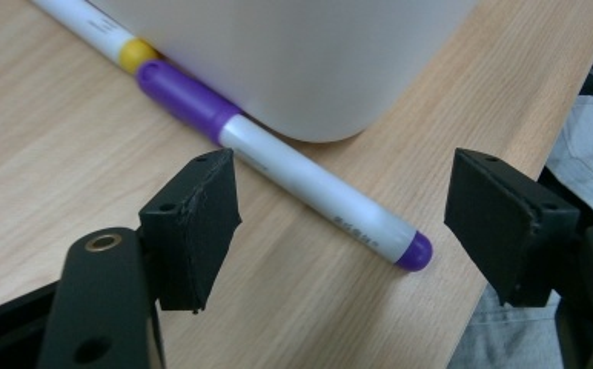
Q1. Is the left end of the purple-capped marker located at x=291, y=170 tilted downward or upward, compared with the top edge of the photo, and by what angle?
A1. 34° up

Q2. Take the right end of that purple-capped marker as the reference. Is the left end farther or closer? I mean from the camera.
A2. farther

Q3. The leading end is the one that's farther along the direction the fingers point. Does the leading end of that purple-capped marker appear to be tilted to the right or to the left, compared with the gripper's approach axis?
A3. left

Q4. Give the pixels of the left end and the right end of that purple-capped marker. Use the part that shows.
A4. x=140, y=66 and x=427, y=263

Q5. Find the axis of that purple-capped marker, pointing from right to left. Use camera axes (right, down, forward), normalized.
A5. x=-0.81, y=-0.56, z=0.19

